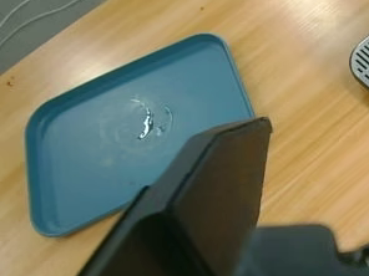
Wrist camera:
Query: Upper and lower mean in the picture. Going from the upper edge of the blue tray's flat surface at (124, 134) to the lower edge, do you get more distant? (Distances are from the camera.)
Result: No
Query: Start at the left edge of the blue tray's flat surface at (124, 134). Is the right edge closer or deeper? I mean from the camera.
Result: Closer
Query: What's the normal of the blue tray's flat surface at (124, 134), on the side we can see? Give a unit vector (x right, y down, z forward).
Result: (-0.53, -0.40, -0.75)
